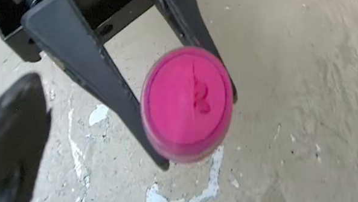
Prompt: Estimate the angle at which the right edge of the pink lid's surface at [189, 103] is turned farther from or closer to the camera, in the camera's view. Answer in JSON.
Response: {"direction": "closer", "degrees": 2}

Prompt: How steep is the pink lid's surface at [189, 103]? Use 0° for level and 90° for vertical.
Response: 8°

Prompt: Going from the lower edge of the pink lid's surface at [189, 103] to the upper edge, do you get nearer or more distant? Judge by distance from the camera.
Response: more distant

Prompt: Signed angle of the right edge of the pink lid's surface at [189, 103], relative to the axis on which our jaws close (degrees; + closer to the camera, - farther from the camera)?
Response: -2

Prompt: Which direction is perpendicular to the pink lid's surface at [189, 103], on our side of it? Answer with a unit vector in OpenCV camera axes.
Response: x=-0.05, y=-0.19, z=-0.98

